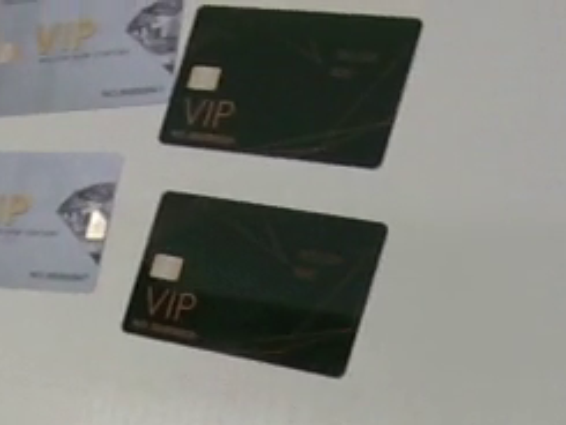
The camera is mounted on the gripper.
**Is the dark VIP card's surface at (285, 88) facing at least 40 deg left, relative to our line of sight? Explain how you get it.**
Normal (right, down, forward): [-0.28, -0.45, -0.85]
Result: no

